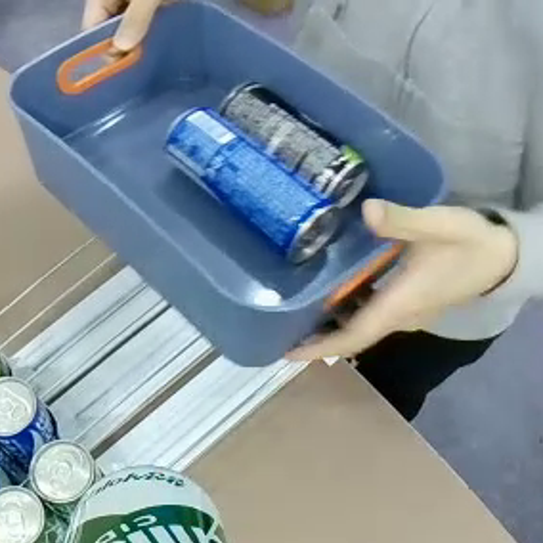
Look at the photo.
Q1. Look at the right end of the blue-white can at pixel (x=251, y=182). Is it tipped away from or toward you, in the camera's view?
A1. Toward

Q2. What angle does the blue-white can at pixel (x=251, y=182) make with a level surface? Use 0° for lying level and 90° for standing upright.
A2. 3°

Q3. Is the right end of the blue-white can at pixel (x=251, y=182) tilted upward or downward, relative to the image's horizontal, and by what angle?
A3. Down by 40°

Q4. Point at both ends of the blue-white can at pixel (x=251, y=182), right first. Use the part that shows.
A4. (x=326, y=246) and (x=175, y=121)

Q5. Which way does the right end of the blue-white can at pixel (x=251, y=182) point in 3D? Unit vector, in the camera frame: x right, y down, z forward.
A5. x=0.71, y=0.66, z=-0.26

